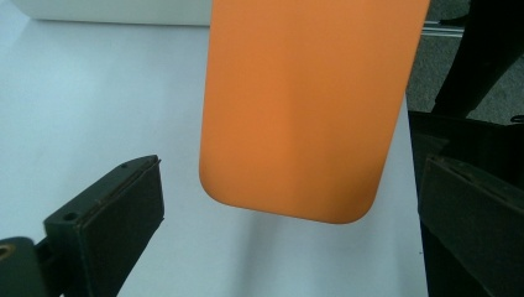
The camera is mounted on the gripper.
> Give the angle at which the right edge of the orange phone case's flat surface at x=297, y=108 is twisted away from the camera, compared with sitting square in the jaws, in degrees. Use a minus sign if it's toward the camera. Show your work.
Normal (right, down, forward): [-0.10, 0.25, -0.96]
Line between the fingertips: [1.00, 0.00, 0.00]
Result: -6
